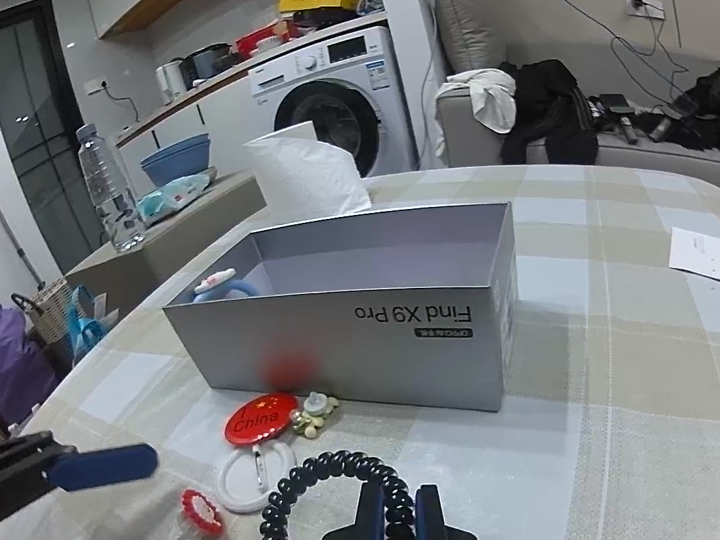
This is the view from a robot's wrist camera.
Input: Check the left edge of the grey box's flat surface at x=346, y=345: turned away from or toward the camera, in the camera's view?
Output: Away
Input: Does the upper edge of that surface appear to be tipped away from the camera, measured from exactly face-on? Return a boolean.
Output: False
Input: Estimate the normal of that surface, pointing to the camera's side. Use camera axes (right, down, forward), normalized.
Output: x=-0.38, y=0.48, z=-0.79
